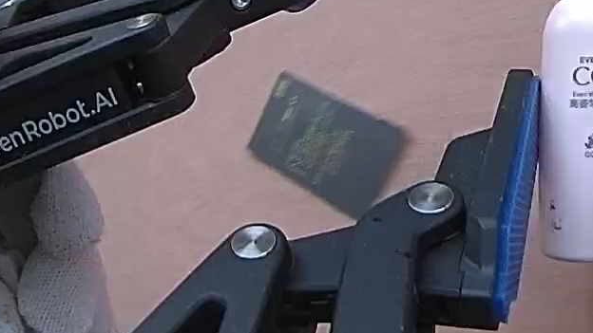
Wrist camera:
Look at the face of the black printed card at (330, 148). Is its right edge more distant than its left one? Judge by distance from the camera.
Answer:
no
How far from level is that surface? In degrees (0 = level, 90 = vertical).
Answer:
0°
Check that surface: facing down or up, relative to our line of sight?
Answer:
up
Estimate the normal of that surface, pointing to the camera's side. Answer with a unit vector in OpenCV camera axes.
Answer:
(-0.71, -0.17, -0.69)
